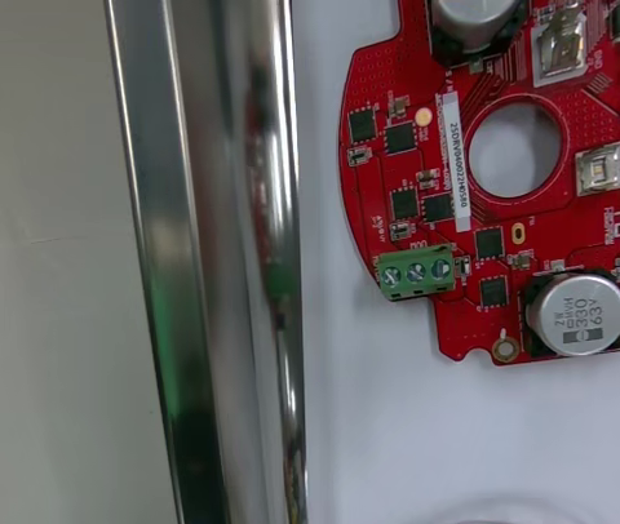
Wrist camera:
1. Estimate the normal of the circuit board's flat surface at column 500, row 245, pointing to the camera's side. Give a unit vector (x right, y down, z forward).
[-0.21, 0.02, -0.98]
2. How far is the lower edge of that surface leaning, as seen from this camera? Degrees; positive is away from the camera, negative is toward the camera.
0
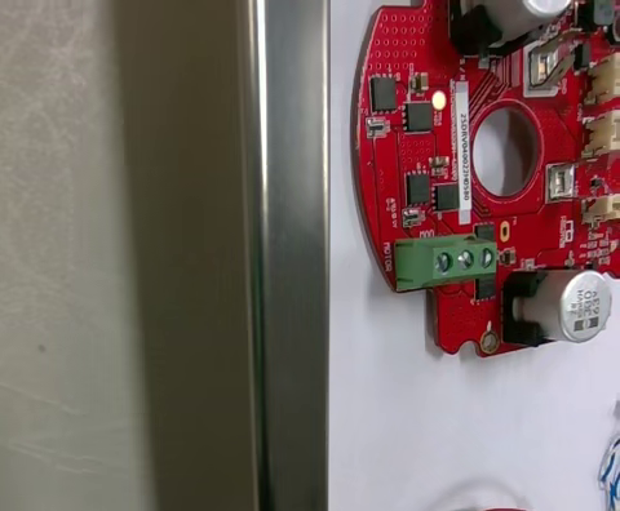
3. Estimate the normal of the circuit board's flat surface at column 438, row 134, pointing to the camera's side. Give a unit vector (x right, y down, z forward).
[0.39, 0.03, -0.92]
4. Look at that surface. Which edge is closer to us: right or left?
Left.
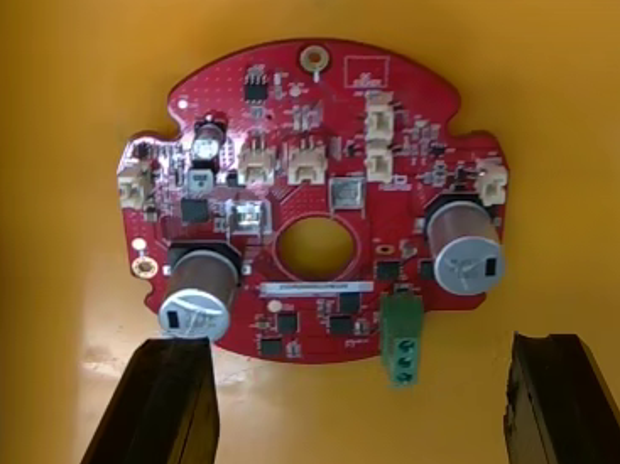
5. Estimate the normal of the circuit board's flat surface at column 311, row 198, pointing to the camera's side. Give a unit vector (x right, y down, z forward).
[-0.02, 0.58, -0.81]
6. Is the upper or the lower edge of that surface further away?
Lower.
